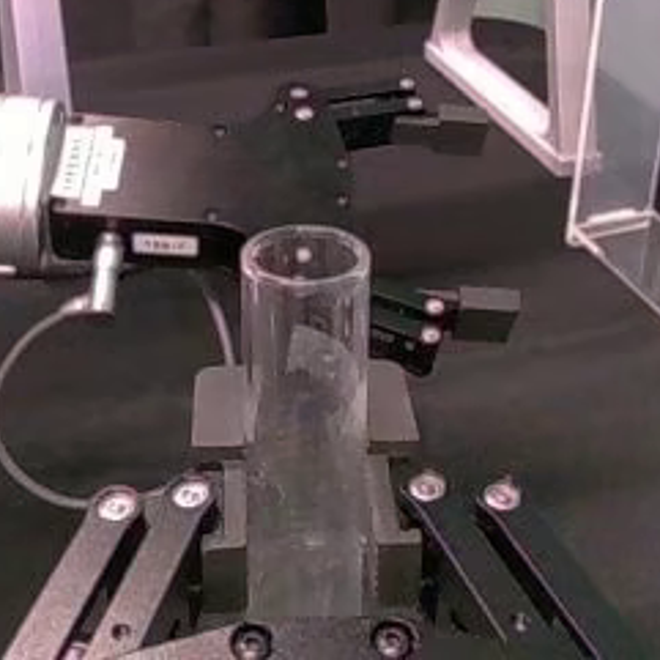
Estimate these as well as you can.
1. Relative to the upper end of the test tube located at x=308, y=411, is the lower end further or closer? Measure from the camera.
Further
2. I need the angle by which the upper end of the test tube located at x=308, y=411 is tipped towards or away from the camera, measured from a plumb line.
Away from the camera by 21 deg
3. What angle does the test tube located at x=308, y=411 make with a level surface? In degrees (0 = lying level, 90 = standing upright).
68 deg
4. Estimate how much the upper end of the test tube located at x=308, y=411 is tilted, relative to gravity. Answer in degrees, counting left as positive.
2
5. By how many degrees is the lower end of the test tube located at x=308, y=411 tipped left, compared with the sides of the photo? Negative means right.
-1
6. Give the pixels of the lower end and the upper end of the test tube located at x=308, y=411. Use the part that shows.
x=313, y=618 and x=303, y=225
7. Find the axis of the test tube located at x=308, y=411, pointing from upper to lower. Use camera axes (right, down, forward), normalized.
[0.01, 0.95, 0.30]
